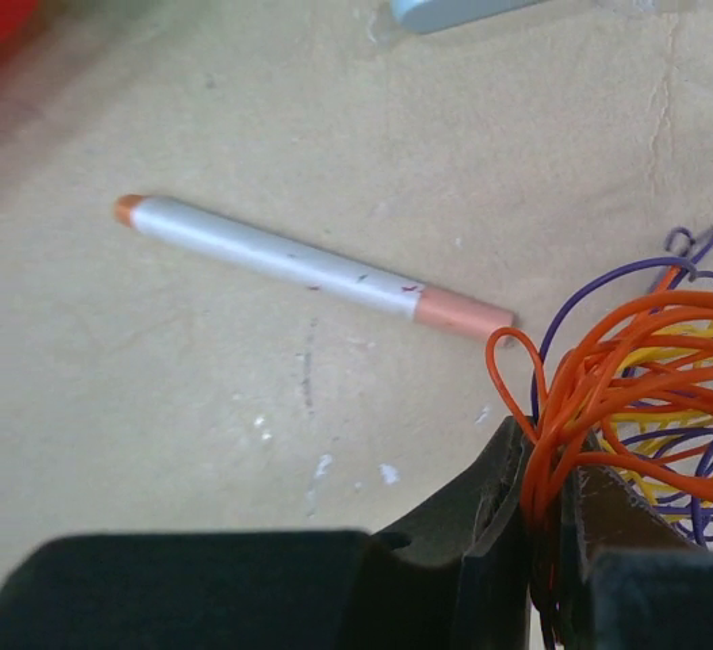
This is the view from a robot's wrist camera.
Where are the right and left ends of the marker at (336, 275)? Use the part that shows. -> (509, 332) and (116, 202)
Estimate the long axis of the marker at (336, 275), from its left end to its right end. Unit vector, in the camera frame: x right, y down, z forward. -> x=0.92, y=0.32, z=-0.25
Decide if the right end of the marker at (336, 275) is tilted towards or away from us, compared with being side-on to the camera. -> towards us
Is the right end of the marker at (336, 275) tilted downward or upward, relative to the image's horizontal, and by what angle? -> 18 degrees downward
